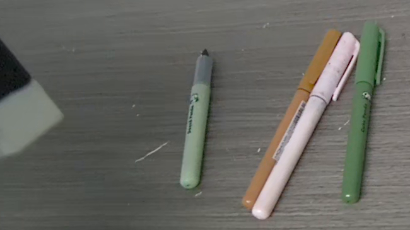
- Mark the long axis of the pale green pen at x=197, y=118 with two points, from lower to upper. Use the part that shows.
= x=189, y=188 and x=205, y=49
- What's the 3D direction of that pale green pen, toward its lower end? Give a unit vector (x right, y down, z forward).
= x=-0.07, y=0.75, z=-0.66
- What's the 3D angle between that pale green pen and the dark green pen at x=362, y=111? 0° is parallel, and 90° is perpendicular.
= 15°
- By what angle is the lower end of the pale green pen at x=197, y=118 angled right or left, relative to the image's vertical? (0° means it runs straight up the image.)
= left by 7°
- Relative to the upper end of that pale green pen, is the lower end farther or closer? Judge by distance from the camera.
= closer
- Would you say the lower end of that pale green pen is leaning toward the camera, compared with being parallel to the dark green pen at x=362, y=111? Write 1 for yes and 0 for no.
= 1
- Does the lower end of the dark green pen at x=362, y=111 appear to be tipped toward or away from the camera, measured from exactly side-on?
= toward
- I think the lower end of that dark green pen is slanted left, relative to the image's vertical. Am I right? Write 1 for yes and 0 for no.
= 1
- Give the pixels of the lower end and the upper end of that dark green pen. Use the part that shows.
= x=348, y=203 and x=375, y=21
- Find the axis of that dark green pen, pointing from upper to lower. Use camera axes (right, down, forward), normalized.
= x=-0.29, y=0.81, z=-0.51
